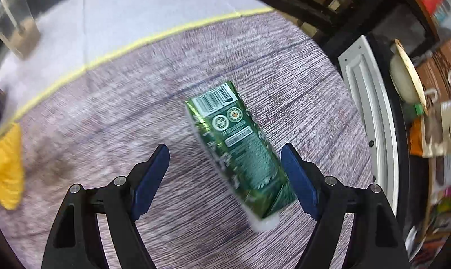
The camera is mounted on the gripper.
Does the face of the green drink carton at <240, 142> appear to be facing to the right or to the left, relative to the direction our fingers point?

right

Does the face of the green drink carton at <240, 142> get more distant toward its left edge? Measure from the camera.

nope

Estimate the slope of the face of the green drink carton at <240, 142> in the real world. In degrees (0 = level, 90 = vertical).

5 degrees

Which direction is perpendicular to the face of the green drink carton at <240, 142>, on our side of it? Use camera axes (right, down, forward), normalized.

(0.29, -0.25, -0.92)

